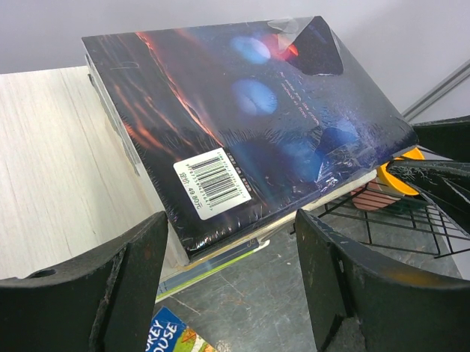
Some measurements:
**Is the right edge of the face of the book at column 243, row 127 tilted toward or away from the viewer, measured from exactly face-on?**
Away

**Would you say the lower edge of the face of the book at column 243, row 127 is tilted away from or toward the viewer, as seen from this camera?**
Toward

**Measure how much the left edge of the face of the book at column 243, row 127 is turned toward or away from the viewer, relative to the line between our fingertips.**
17° toward

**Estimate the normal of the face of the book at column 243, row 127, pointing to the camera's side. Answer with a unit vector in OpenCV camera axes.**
[0.28, -0.48, -0.83]

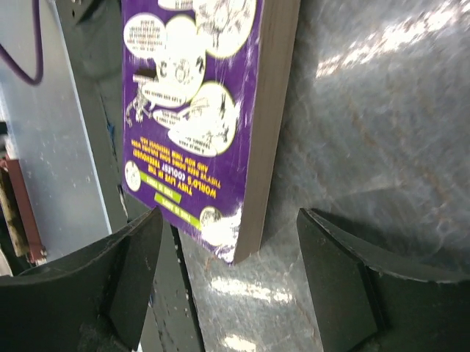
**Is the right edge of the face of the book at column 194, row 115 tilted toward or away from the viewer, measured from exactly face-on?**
Toward

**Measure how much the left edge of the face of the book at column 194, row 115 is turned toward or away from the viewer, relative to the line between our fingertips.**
44° away

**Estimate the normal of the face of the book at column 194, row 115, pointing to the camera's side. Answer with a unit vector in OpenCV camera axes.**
[-0.68, 0.17, -0.71]

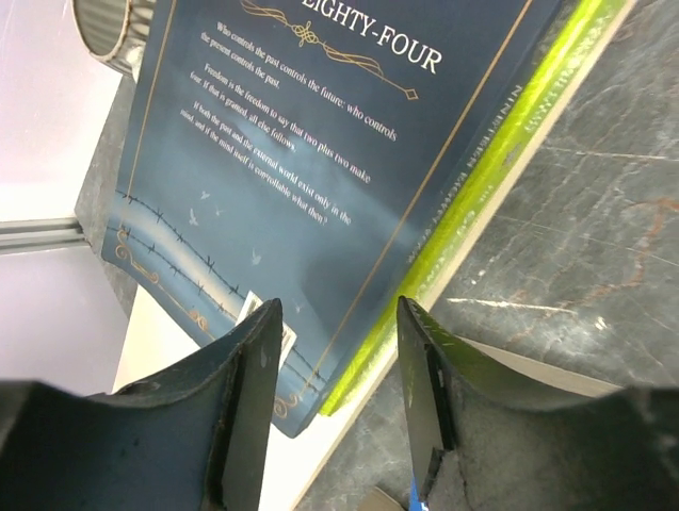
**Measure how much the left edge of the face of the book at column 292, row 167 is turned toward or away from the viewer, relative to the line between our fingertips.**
31° away

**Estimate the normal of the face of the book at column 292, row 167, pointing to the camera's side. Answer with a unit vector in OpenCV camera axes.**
[-0.52, 0.20, -0.83]

